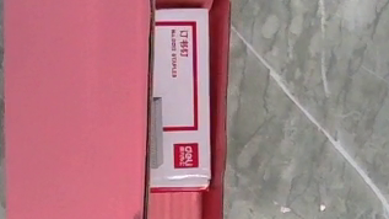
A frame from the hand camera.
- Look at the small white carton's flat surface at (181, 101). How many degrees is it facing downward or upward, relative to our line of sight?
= down by 3 degrees
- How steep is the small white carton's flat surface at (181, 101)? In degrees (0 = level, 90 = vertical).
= 5 degrees
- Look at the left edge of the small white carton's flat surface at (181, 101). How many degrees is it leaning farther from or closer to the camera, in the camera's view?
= closer by 7 degrees
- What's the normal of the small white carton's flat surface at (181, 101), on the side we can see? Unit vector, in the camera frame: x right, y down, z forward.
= x=0.15, y=0.07, z=-0.99
